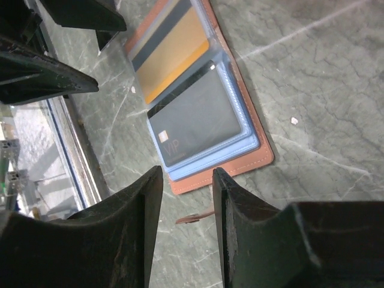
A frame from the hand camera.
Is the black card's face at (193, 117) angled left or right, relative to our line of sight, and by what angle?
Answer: left by 42°
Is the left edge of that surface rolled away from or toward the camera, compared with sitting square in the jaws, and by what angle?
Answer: away by 41°
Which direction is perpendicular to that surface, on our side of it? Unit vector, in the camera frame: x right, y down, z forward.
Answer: x=-0.67, y=0.15, z=-0.73
